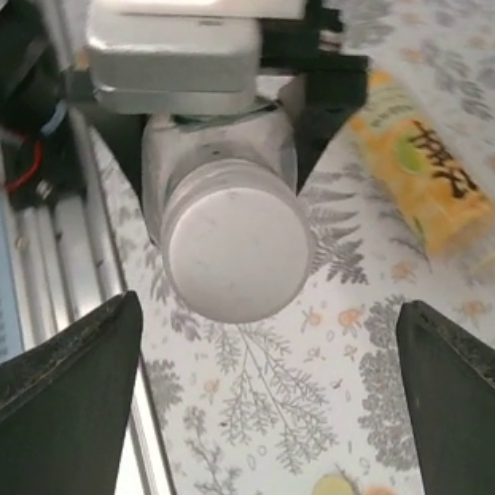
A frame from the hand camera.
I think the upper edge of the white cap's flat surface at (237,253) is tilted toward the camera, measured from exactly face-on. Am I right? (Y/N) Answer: Y
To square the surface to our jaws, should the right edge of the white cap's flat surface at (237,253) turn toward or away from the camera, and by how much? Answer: Turn it toward the camera by 8°.
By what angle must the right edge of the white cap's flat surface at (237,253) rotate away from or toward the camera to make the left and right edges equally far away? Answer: Turn it toward the camera by 5°.
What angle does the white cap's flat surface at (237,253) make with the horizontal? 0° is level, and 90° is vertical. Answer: 42°.
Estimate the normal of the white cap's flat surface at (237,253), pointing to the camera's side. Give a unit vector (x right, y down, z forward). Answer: x=0.10, y=0.29, z=-0.95
